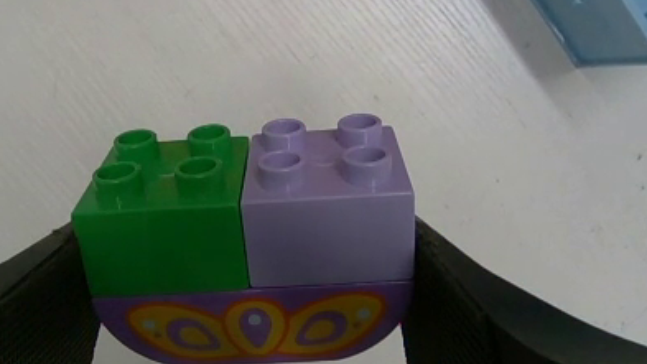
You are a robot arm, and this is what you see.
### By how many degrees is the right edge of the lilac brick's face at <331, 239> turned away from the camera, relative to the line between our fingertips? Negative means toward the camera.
0

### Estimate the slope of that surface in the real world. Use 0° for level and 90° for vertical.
15°

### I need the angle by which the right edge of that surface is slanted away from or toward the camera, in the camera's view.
4° away

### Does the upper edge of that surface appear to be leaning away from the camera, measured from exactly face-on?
no

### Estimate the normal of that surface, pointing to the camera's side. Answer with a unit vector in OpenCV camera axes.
x=0.06, y=0.39, z=-0.92

